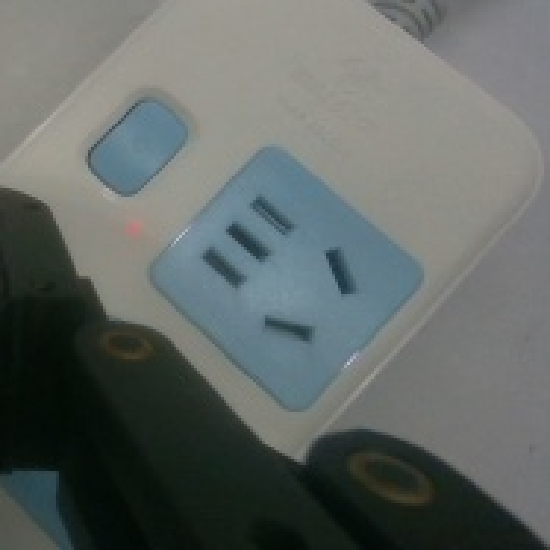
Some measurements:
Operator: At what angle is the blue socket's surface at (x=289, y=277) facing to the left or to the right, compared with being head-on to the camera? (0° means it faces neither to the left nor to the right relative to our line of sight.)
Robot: to the right by 25°
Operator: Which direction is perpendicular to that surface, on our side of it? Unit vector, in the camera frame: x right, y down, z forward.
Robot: [0.40, -0.08, -0.91]
